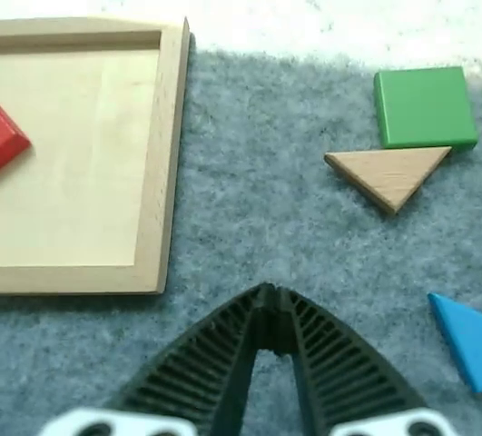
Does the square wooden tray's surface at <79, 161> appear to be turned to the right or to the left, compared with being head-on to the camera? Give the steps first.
Normal (right, down, forward): x=-0.17, y=-0.29, z=-0.94
Result: to the left
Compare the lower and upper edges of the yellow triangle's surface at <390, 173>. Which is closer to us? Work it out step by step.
Normal (right, down, forward): x=-0.15, y=-0.29, z=-0.94
Result: the lower edge
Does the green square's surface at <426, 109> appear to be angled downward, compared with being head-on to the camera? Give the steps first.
Normal (right, down, forward): x=-0.18, y=-0.29, z=-0.94
Result: no
